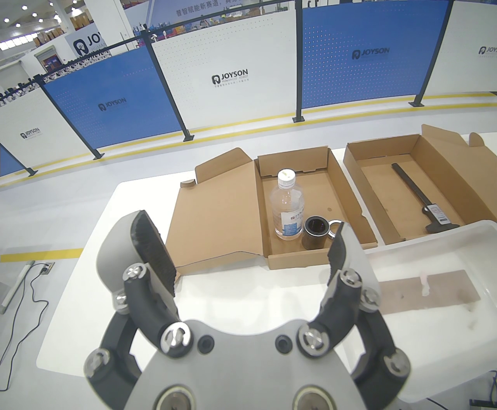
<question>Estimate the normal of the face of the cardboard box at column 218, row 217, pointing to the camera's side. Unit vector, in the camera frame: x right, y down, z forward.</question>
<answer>[-0.40, -0.59, -0.70]</answer>
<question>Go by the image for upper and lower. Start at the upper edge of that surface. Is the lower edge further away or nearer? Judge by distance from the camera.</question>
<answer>Nearer</answer>
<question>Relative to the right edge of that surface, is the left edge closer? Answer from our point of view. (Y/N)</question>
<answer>N</answer>
